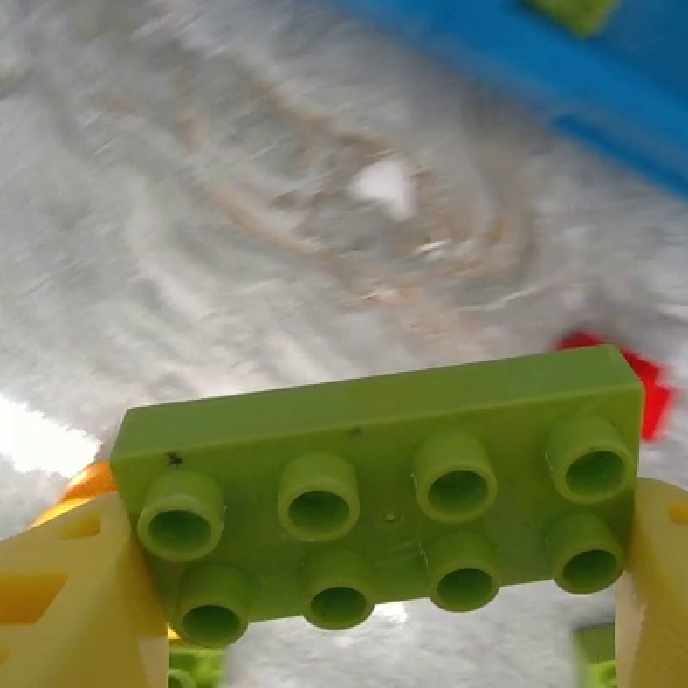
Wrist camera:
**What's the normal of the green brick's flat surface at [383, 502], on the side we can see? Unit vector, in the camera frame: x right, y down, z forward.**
(0.01, 0.43, -0.90)

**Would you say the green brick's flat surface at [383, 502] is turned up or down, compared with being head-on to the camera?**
down

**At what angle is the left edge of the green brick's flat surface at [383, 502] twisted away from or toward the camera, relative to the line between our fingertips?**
3° toward

